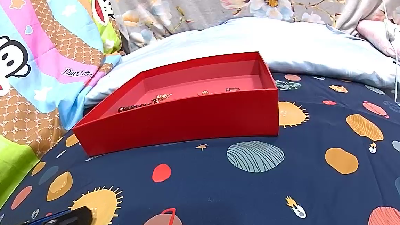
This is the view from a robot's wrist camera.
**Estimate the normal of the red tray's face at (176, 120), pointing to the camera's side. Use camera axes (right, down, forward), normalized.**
(-0.15, 0.46, -0.88)

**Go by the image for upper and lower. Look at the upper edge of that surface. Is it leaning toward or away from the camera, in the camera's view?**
Toward.

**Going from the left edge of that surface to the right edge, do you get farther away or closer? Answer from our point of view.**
Closer.

